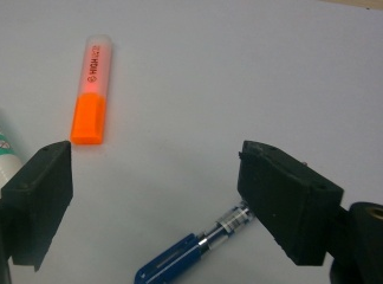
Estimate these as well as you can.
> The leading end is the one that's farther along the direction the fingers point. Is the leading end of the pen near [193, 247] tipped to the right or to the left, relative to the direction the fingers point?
Right.
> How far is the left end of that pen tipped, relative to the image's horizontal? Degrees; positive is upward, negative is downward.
-32
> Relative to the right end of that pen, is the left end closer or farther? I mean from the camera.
Closer.
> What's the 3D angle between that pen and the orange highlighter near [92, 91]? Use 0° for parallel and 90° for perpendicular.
60°.
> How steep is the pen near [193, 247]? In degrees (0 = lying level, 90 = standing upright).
0°.
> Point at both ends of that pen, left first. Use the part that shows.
[135, 283] and [251, 210]
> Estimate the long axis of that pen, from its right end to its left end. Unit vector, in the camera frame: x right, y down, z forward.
(-0.81, 0.45, -0.38)
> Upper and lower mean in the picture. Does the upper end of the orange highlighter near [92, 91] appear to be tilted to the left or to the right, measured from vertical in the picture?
Right.
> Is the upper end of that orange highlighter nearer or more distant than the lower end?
More distant.
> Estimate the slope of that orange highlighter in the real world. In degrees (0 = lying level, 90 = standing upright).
0°.
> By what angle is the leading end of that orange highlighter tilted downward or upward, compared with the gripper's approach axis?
41° up.
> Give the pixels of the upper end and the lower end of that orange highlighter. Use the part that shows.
[101, 34] and [84, 145]
